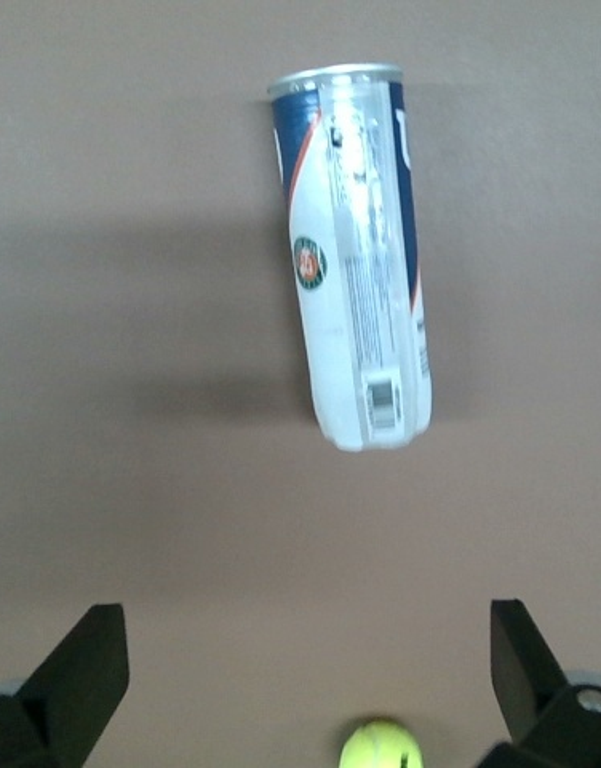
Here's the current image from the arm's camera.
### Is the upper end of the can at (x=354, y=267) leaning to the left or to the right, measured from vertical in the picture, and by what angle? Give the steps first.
Ends: upper (x=333, y=66); lower (x=373, y=449)
Result: 6° left

